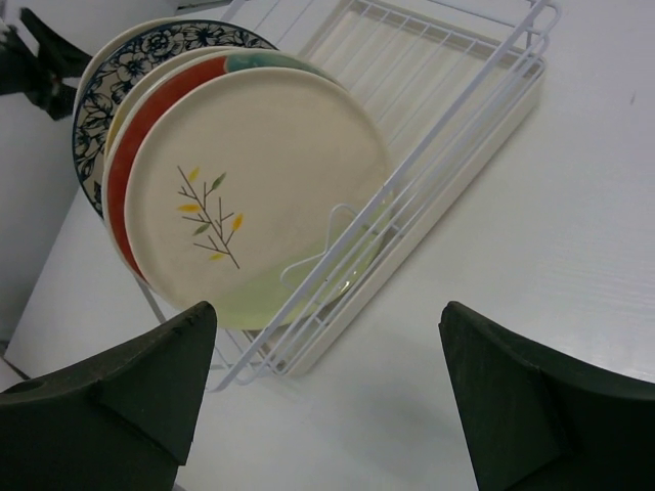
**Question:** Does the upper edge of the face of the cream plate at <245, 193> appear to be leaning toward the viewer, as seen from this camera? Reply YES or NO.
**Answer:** YES

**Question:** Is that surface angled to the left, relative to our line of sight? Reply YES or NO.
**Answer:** NO

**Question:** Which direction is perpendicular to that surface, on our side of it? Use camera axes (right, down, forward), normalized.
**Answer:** x=0.38, y=0.41, z=-0.83

